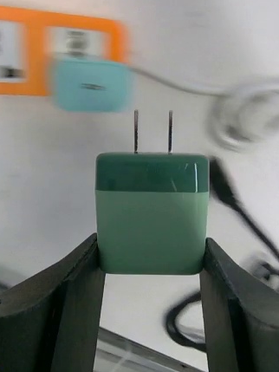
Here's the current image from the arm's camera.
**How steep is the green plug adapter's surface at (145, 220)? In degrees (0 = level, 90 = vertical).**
26 degrees.

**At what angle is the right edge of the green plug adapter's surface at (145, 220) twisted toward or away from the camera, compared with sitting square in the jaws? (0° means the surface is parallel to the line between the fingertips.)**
Toward the camera by 1 degree.

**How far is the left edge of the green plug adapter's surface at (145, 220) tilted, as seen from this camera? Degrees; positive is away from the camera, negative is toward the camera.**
5

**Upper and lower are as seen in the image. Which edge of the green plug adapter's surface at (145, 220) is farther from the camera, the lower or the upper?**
The lower edge.

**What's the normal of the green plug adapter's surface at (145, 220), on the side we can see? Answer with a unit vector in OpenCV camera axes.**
[-0.10, 0.19, -0.98]

